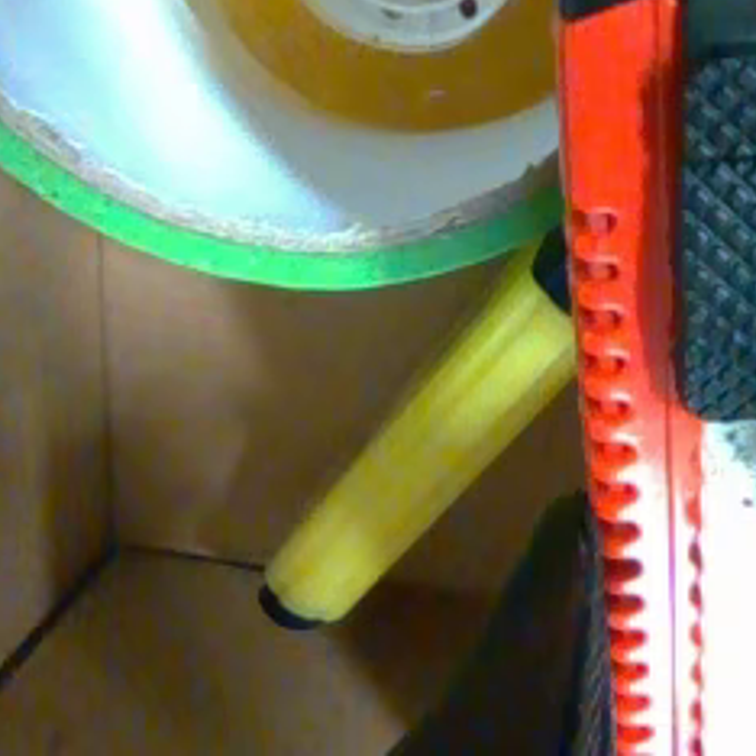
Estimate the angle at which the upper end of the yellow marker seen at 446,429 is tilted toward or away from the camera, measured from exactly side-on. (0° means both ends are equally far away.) toward the camera by 46°
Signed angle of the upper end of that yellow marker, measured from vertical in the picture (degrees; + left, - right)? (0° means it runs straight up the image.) -39
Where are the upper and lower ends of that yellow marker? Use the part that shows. 588,256 and 285,627
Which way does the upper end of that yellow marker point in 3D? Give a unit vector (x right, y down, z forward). [0.42, -0.59, -0.69]
